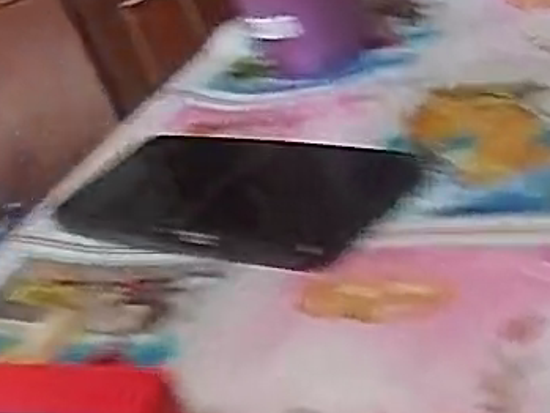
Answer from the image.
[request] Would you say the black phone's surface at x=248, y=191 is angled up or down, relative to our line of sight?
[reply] Up
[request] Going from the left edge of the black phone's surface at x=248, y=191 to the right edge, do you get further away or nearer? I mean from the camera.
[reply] Nearer
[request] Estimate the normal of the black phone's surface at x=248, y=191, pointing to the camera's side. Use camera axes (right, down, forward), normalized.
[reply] x=-0.30, y=-0.83, z=-0.47
